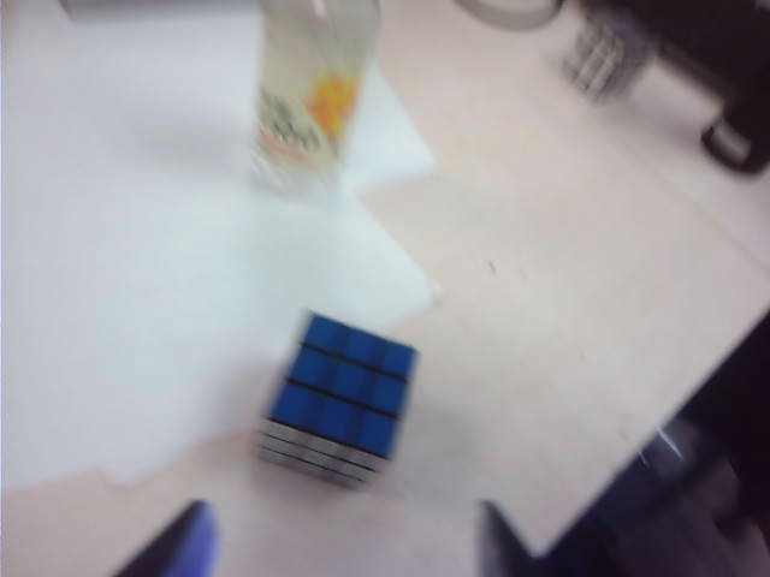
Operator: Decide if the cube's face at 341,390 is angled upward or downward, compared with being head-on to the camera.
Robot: up
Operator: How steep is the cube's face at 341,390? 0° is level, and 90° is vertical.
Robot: 1°
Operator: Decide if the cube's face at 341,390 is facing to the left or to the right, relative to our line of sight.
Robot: right
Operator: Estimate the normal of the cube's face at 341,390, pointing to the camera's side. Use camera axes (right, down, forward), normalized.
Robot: x=0.24, y=-0.55, z=-0.80
